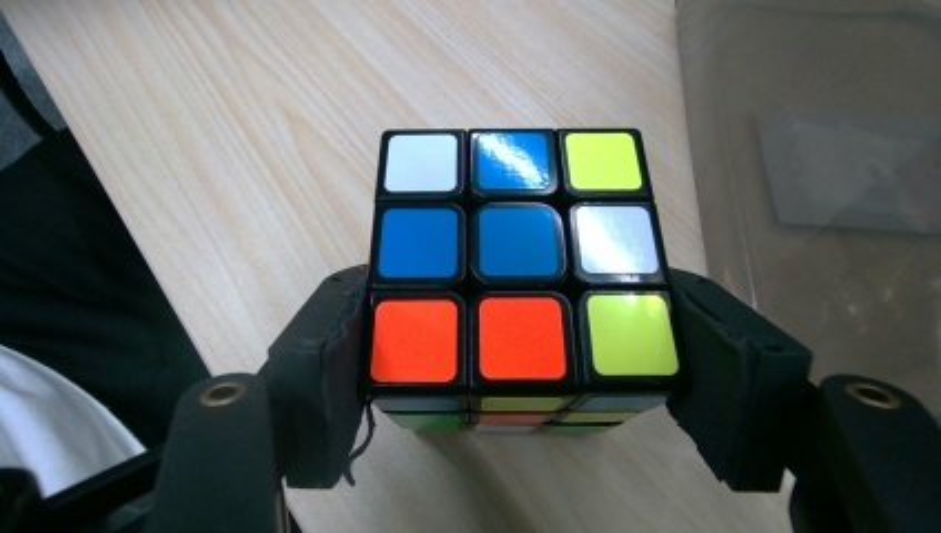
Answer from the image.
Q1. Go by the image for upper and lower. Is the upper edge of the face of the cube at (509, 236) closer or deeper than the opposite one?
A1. Deeper

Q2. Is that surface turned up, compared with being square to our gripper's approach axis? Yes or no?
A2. Yes

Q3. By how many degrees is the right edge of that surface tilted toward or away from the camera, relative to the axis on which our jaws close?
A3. 1 deg toward

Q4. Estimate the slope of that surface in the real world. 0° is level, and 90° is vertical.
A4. 1 deg

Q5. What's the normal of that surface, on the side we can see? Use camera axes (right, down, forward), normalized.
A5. (-0.01, -0.43, -0.90)

